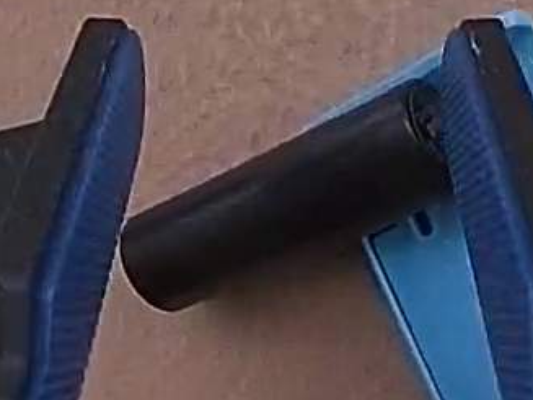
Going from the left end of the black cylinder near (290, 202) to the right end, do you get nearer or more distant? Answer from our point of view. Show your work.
Ends: right (450, 120); left (127, 276)
Axis, left to right (right, down, forward): x=0.82, y=-0.41, z=-0.40
Result: nearer
